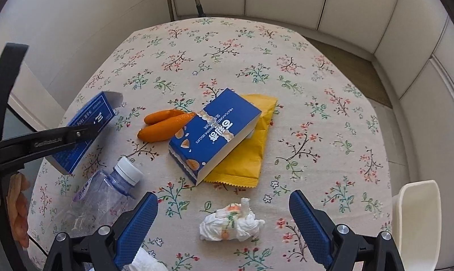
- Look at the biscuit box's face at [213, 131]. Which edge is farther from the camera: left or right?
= the left edge
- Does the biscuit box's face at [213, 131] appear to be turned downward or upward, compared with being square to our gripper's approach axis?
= upward
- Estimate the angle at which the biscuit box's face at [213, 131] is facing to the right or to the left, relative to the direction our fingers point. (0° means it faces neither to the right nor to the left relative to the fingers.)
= 19° to the left
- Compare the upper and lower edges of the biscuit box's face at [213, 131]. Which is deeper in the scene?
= the upper edge
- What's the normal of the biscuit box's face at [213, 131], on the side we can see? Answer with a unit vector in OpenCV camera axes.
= x=-0.25, y=-0.43, z=-0.87
